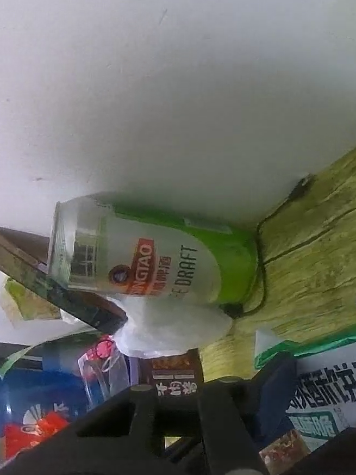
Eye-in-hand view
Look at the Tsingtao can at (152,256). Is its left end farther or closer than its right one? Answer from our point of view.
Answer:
Closer.
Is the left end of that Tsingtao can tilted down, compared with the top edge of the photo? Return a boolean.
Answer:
False
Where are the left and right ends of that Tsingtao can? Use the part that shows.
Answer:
(50,238) and (256,272)
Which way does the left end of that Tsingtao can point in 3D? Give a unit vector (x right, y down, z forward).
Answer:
(-0.93, -0.17, -0.32)
